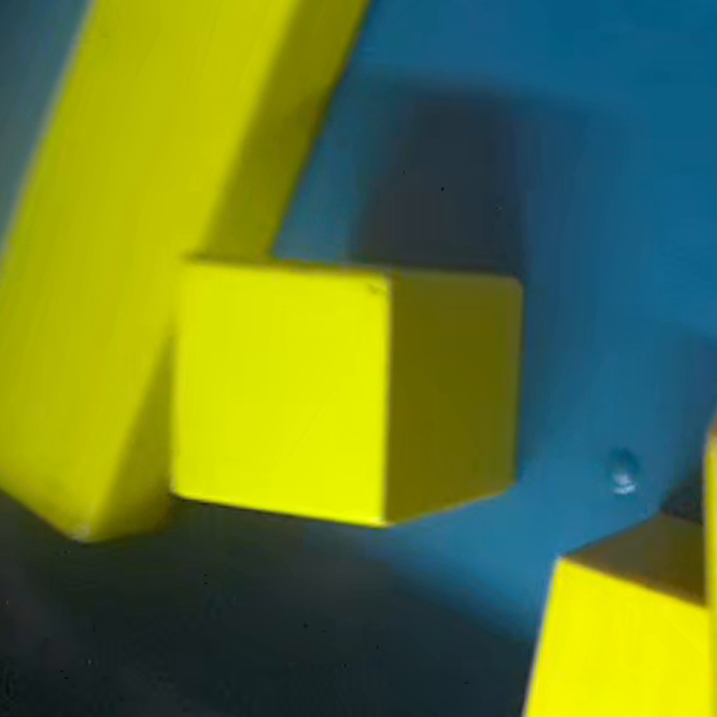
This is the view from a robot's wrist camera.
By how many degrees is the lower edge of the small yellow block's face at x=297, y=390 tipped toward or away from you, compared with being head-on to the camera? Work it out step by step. Normal (right, down, forward): x=-0.63, y=0.03, z=-0.77
Result: Away by 4°.
